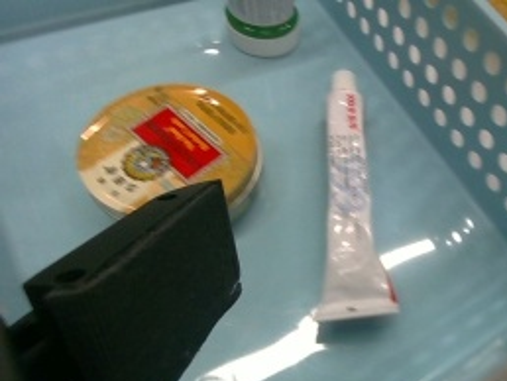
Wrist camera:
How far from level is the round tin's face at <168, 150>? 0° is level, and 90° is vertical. 1°.
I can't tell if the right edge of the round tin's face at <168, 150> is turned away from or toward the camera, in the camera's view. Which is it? Toward.
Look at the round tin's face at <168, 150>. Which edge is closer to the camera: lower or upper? Lower.
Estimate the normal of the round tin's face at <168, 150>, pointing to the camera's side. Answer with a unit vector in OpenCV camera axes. x=-0.14, y=-0.51, z=-0.85
